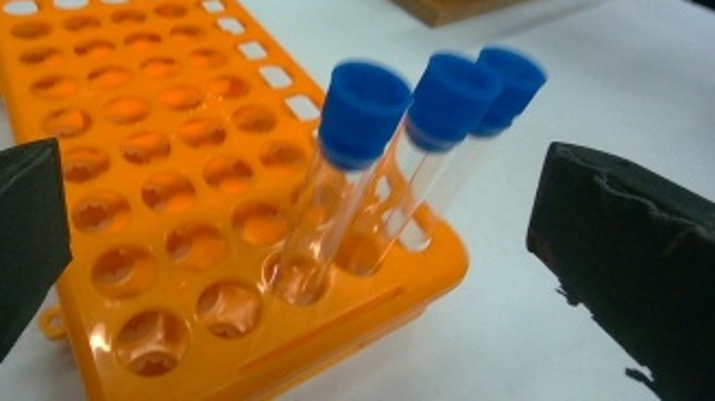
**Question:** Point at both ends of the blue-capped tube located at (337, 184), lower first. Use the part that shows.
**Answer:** (298, 306) and (375, 65)

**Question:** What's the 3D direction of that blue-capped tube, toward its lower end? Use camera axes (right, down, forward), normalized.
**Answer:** (-0.23, 0.58, 0.78)

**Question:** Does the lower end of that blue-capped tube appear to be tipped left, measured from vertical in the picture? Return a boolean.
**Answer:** True

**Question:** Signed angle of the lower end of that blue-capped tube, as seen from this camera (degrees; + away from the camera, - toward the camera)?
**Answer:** 55

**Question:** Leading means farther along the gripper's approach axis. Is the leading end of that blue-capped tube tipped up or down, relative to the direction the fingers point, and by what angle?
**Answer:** Down by 60°.

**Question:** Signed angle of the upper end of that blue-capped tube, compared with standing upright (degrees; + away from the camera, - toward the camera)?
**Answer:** -4

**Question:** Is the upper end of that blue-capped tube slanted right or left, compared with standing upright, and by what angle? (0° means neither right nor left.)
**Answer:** Left by 2°.

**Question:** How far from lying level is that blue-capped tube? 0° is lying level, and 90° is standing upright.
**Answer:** 85°.

